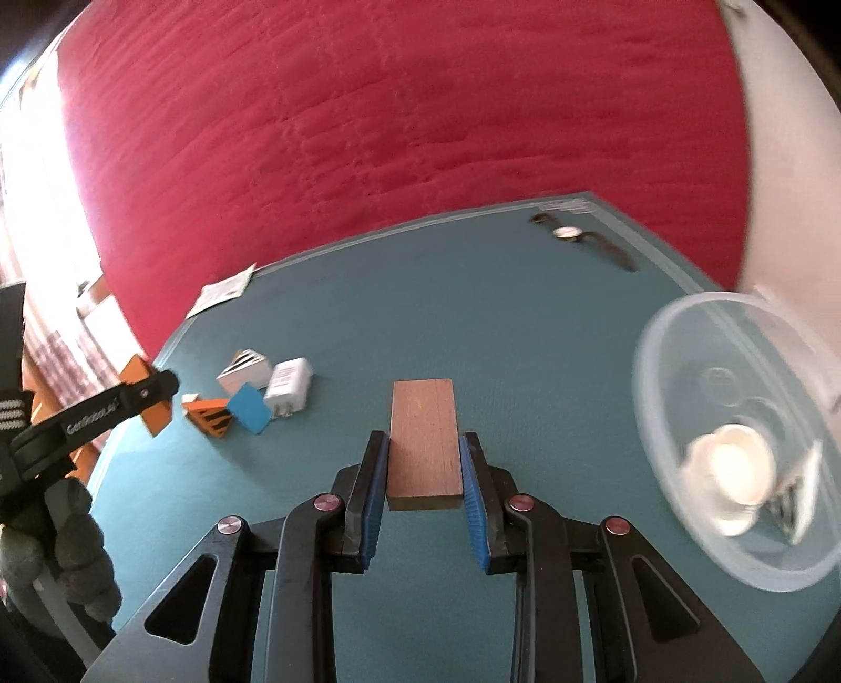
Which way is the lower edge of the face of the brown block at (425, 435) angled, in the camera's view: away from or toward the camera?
toward
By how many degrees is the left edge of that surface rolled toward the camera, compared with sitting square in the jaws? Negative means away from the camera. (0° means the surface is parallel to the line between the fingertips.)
-5
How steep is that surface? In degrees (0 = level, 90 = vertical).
10 degrees
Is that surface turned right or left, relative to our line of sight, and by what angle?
5 degrees left
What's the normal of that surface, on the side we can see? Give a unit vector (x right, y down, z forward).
x=-0.09, y=-0.71, z=-0.69
